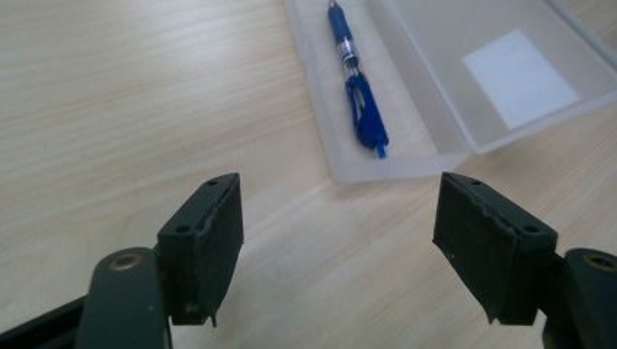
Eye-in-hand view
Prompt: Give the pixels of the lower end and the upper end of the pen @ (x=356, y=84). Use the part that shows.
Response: (x=379, y=159) and (x=330, y=0)

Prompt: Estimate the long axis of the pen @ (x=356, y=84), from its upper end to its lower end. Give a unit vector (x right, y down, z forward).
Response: [0.14, 0.85, -0.51]

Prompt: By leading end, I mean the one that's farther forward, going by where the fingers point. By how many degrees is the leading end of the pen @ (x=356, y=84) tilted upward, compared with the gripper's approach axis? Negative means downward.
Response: 41

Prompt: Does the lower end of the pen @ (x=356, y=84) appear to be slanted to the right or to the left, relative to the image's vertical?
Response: to the right

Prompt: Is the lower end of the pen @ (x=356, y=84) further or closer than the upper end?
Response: closer

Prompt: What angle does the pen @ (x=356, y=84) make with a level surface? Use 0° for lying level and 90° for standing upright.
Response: 0 deg

